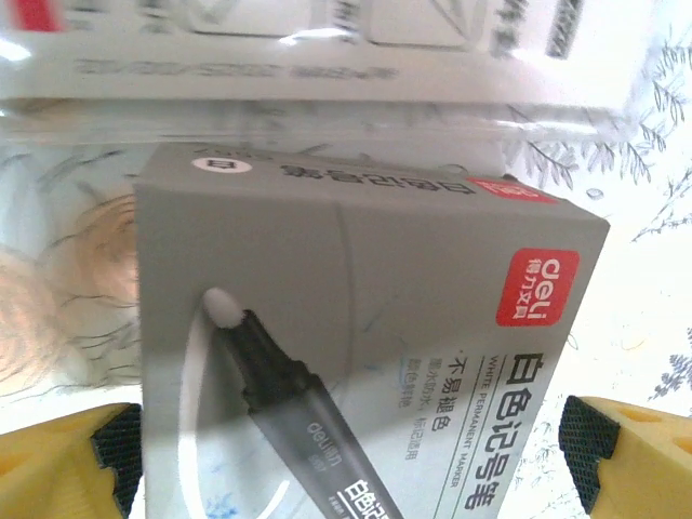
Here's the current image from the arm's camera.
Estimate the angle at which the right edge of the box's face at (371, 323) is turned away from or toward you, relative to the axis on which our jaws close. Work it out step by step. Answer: Normal (right, down, forward): (0.25, 0.40, -0.88)
Line between the fingertips: (1.00, -0.02, -0.01)
Result: Away by 14°
